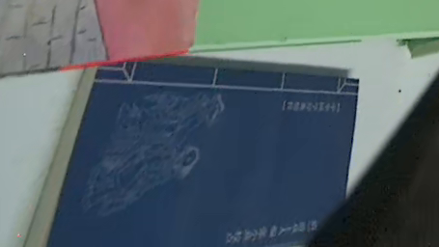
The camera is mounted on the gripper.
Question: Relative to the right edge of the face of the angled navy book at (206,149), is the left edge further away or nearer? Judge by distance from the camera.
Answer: nearer

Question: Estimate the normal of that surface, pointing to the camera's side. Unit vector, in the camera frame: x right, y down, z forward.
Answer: (0.64, -0.07, -0.77)

